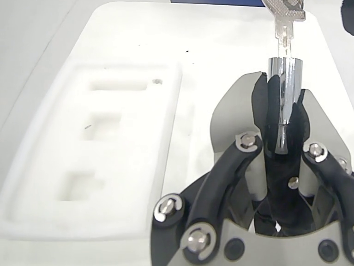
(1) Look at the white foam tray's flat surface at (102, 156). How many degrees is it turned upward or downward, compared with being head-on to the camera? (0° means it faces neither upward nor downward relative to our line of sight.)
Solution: up by 28°
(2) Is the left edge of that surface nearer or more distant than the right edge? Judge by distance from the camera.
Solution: more distant
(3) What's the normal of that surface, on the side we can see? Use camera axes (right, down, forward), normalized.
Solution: (-0.23, -0.48, -0.85)
